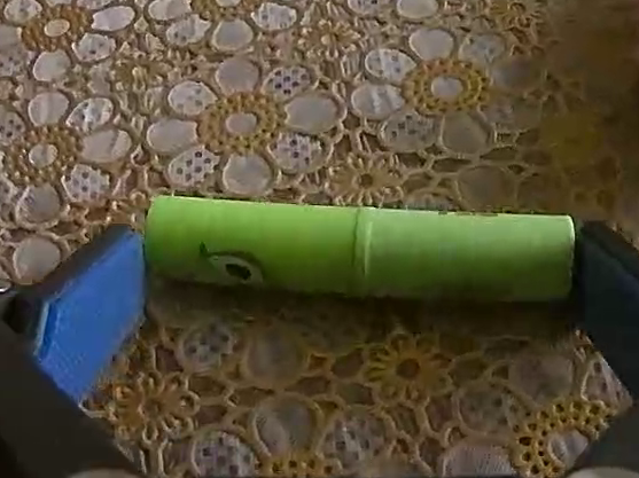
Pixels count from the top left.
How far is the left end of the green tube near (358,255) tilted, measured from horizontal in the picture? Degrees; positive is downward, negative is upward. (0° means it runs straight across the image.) -5
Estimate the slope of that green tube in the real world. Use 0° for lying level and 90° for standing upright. 0°.
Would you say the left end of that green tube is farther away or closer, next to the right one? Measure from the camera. Farther away.
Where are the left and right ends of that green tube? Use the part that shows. (142,231) and (575,268)
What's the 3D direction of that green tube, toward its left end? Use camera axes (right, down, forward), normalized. [-0.98, -0.09, 0.18]
